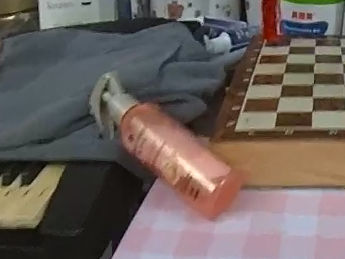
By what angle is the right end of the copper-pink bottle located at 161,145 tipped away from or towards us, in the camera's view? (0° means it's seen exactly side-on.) Towards us by 35°.
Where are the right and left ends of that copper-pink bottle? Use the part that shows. 231,203 and 94,87
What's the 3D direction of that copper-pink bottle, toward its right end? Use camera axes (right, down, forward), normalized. (0.65, 0.51, -0.56)
